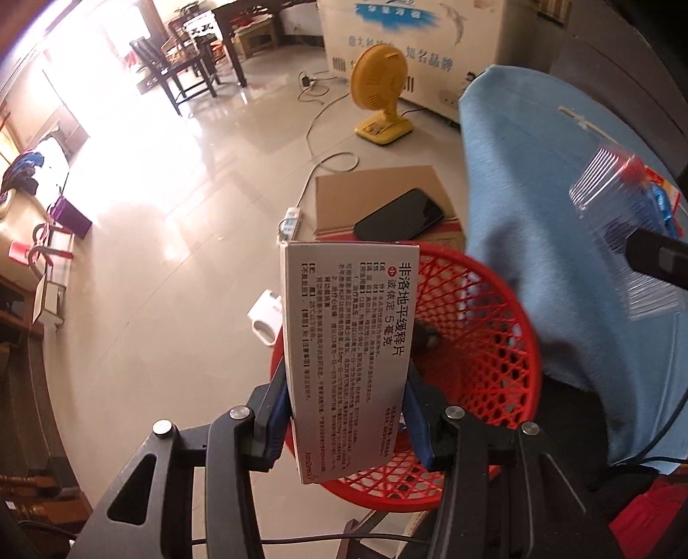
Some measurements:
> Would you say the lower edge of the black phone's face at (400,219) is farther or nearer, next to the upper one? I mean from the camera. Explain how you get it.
Normal (right, down, forward): x=-0.10, y=-0.39, z=-0.91
Result: Nearer.
